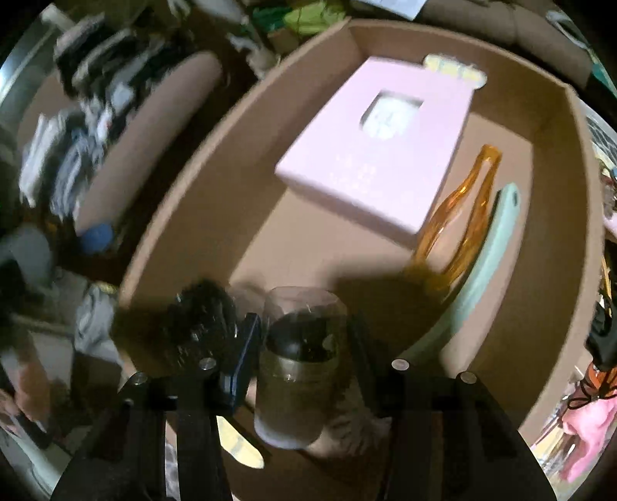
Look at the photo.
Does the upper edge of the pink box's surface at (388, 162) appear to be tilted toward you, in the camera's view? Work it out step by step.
Normal (right, down, forward): (-0.33, -0.29, -0.90)
Result: No

